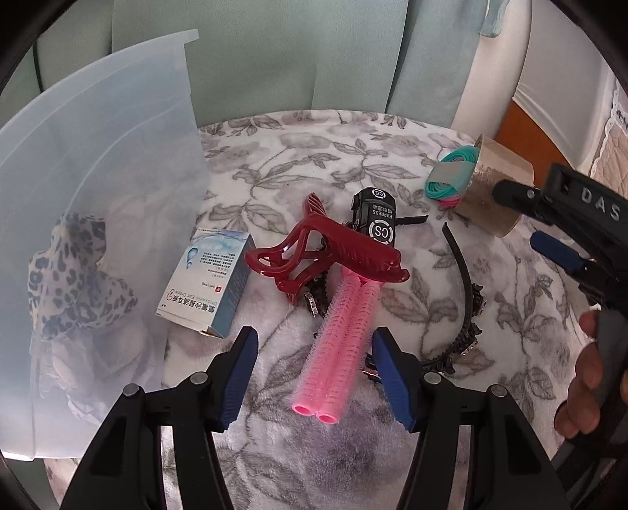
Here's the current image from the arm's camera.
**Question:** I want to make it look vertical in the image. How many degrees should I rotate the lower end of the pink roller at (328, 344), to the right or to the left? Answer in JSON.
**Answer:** {"turn": "right", "degrees": 20}

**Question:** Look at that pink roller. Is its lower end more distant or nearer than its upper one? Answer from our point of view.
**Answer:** nearer

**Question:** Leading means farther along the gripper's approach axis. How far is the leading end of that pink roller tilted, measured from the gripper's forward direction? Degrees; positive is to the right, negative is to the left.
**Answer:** 24

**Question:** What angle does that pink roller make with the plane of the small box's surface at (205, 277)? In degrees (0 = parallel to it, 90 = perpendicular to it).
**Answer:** 10 deg

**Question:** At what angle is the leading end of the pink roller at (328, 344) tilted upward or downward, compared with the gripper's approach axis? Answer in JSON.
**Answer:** {"direction": "up", "degrees": 34}

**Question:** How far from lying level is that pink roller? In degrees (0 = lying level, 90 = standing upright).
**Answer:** 10 deg

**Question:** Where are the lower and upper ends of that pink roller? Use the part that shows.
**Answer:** (301, 414) and (353, 272)

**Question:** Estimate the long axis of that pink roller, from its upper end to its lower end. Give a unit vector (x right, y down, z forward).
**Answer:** (-0.34, 0.67, -0.66)

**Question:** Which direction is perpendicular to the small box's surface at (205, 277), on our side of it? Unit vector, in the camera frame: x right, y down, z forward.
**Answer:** (-0.03, -0.57, -0.82)

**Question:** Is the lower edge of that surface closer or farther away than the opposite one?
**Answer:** closer

